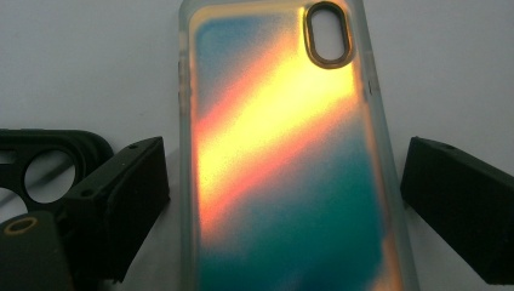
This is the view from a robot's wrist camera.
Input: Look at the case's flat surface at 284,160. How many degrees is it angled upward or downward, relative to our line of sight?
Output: 10° up.
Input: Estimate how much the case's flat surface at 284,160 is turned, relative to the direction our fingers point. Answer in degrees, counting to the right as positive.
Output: -1
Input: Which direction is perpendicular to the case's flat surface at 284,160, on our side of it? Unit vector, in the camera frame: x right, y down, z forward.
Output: [-0.02, -0.23, -0.97]
